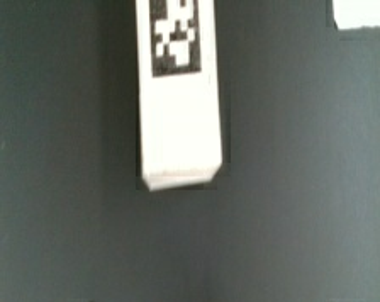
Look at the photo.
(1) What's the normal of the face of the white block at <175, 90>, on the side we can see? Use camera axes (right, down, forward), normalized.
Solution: (0.06, -0.19, -0.98)
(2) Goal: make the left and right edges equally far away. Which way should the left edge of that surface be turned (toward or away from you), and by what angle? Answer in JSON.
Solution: {"turn": "away", "degrees": 1}
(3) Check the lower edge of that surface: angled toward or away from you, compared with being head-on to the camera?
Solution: Toward
